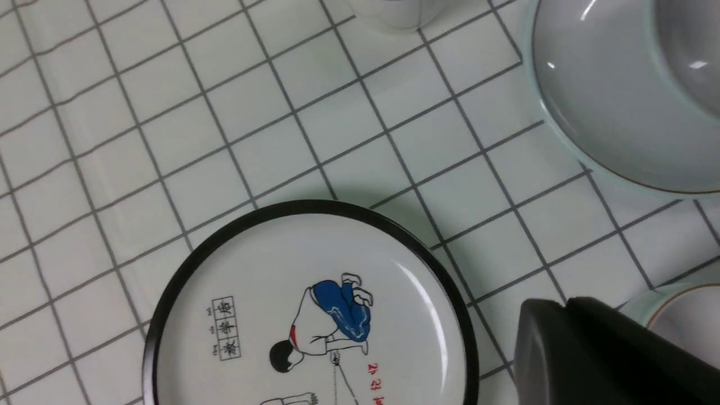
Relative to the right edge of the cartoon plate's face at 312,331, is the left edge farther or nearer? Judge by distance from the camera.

farther

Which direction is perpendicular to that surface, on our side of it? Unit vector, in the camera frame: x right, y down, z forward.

[-0.08, -0.12, -0.99]

